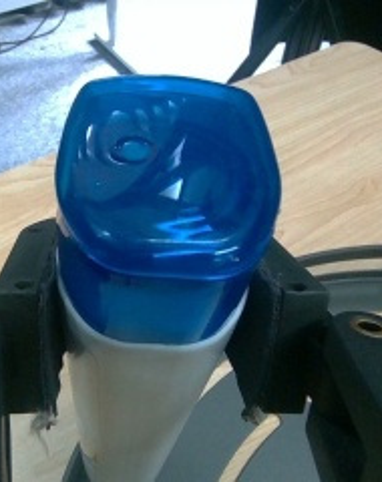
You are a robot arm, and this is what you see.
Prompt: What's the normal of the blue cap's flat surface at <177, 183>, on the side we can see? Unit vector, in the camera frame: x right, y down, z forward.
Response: (0.16, -0.34, -0.93)

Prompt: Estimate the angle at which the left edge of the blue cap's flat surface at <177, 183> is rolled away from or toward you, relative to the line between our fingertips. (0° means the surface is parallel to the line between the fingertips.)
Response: away by 2°

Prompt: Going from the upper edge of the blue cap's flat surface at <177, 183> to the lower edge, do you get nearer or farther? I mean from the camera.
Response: nearer

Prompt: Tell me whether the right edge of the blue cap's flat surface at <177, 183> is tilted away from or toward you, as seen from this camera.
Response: away

